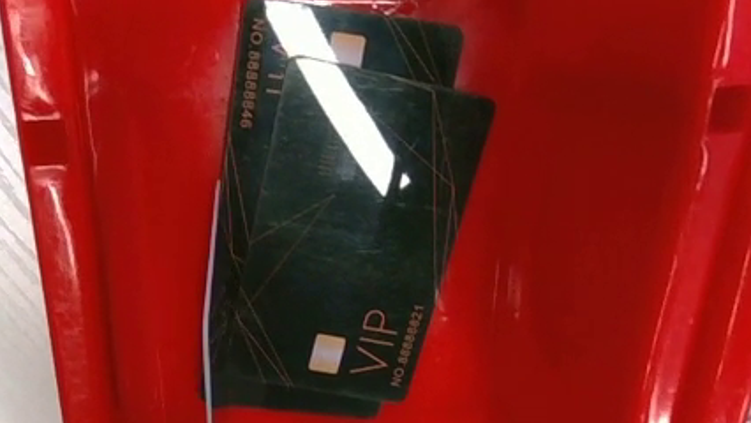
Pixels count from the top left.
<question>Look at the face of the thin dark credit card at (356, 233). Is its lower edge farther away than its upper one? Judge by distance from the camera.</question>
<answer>yes</answer>
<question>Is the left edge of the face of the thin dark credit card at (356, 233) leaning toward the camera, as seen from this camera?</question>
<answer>yes</answer>
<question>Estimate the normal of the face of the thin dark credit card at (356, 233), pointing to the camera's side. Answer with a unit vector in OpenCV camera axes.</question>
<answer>(0.19, 0.20, -0.96)</answer>
